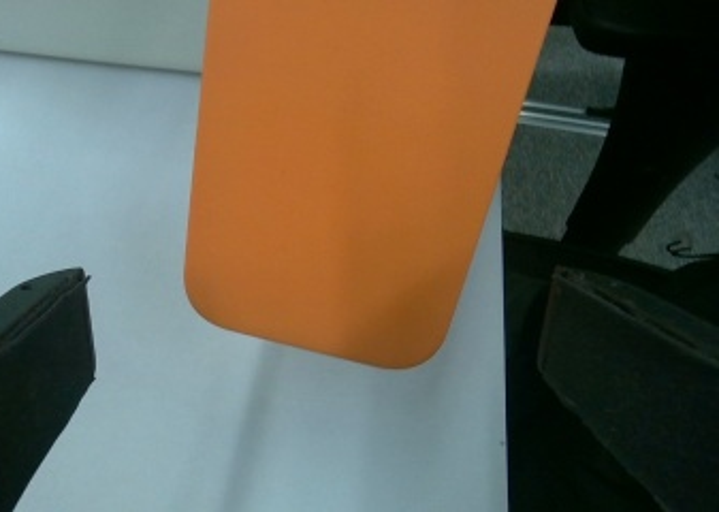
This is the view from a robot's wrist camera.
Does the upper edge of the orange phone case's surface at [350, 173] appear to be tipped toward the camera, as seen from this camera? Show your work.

Normal (right, down, forward): (-0.04, 0.35, -0.93)
Result: Yep

